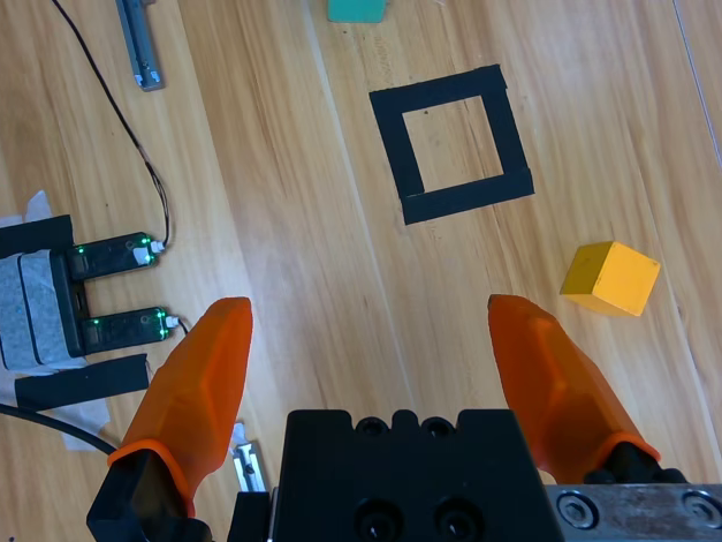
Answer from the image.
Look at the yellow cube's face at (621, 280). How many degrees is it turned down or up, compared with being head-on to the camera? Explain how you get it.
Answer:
Normal (right, down, forward): [0.08, -0.07, -0.99]
Result: 3° up
